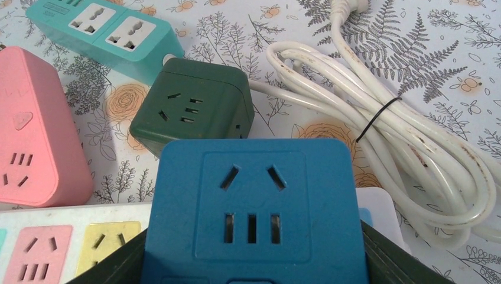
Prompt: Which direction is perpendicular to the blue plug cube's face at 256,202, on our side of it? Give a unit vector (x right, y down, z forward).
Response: (-0.05, -0.41, -0.91)

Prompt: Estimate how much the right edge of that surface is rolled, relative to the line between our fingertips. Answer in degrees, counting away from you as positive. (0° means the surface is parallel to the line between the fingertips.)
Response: -1

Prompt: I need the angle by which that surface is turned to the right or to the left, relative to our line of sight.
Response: left by 2°

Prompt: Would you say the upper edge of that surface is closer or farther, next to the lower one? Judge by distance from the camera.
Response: farther

